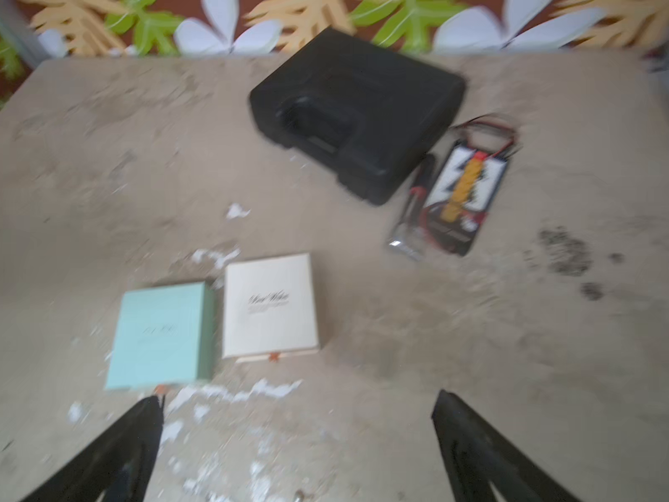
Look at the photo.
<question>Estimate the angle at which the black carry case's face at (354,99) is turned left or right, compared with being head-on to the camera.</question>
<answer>2 degrees right</answer>
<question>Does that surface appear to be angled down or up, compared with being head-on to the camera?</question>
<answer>up</answer>
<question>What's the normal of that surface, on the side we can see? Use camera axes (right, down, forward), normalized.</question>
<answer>(-0.01, -0.45, -0.89)</answer>
